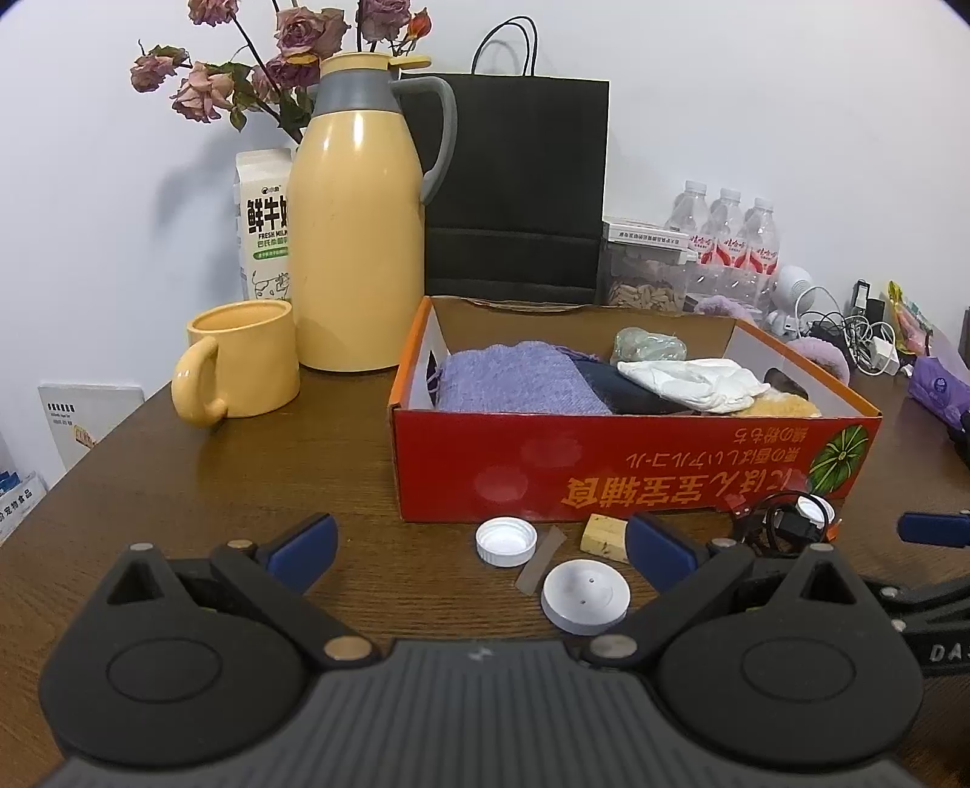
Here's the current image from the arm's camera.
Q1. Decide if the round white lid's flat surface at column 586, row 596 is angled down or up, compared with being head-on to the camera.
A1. up

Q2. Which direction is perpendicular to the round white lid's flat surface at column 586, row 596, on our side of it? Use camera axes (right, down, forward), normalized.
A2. x=0.04, y=-0.89, z=-0.45

